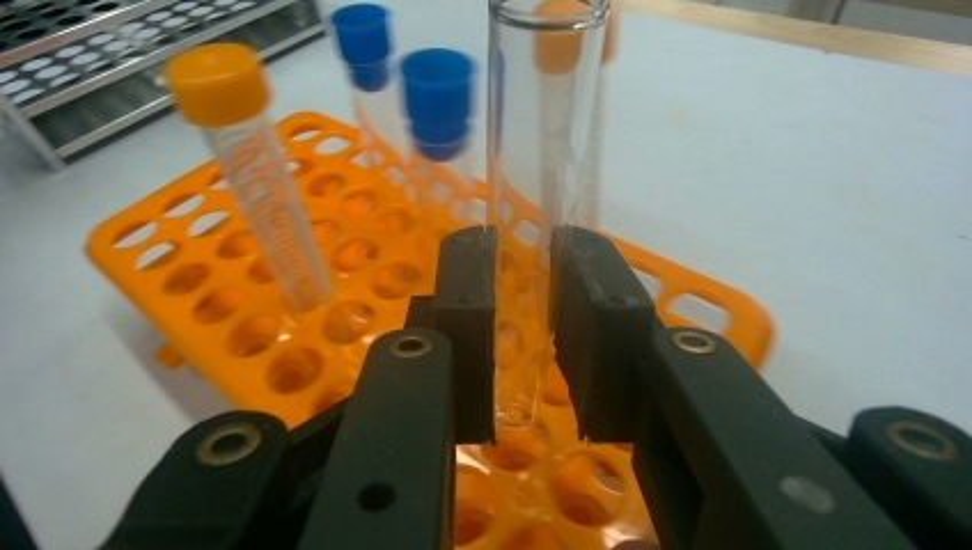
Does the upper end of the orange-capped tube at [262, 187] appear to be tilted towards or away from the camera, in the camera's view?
towards
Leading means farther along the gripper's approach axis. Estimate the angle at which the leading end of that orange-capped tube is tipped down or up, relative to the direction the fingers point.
down by 57°
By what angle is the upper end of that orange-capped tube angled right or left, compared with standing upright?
right by 3°
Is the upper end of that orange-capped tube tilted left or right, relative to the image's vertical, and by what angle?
left by 24°
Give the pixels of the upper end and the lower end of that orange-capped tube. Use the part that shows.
[200, 46] and [315, 307]
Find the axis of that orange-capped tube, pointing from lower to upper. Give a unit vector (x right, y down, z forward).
x=0.00, y=-0.64, z=-0.77
